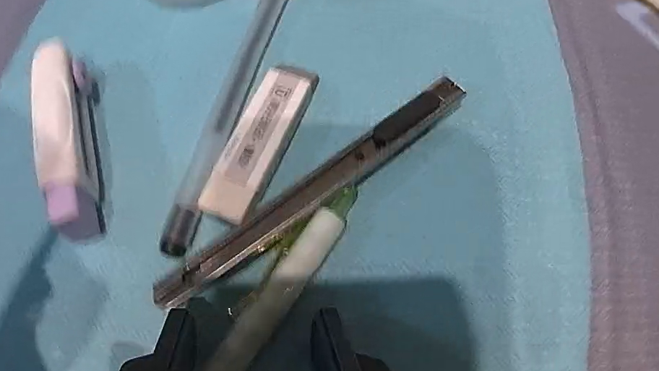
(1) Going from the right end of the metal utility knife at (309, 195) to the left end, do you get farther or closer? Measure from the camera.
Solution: Closer
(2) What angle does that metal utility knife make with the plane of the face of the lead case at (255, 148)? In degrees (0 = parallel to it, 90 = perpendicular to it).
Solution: 1 degree
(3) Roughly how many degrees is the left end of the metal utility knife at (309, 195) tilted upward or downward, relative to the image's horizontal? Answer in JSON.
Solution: {"direction": "down", "degrees": 36}
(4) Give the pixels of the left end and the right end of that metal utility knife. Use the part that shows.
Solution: (156, 305) and (459, 84)
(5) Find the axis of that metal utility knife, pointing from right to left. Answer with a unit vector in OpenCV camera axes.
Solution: (-0.77, 0.56, -0.30)
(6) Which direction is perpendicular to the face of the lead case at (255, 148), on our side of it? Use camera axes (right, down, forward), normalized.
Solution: (0.09, -0.39, -0.91)
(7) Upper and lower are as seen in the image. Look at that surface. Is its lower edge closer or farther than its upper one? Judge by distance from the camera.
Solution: Closer
